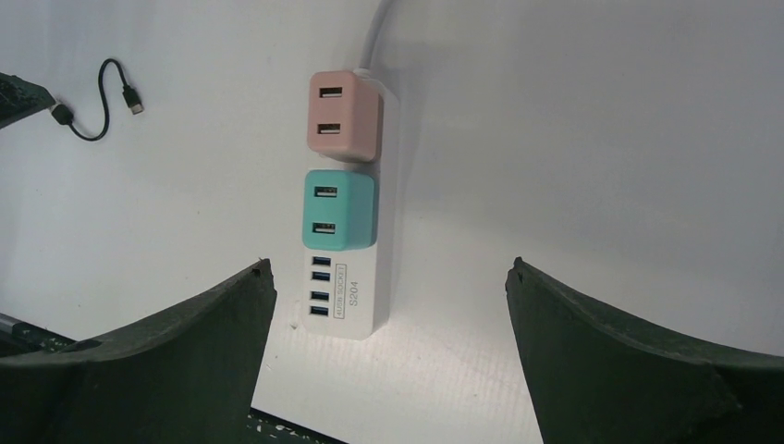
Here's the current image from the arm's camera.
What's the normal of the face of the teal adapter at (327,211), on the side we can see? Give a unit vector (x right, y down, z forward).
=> [-0.30, -0.01, -0.96]
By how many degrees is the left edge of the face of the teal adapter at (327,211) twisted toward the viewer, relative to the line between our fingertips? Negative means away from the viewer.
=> -17
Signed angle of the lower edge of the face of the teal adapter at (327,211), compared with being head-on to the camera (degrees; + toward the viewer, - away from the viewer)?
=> 2
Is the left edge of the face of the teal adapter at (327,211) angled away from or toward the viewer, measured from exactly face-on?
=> away
